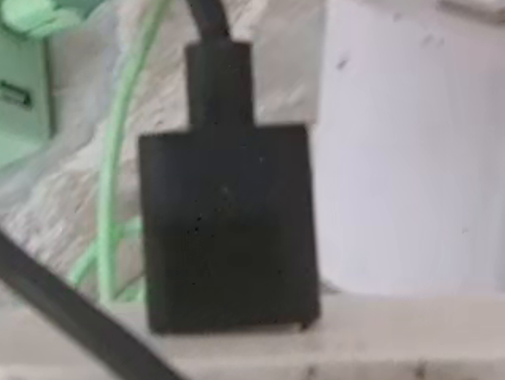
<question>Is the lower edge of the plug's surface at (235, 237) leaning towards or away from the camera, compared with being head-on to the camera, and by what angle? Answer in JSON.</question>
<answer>{"direction": "towards", "degrees": 6}</answer>
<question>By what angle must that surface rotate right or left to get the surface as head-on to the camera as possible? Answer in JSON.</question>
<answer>{"turn": "right", "degrees": 6}</answer>
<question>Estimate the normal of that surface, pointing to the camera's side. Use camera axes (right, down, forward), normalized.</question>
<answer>(-0.08, -0.15, -0.98)</answer>
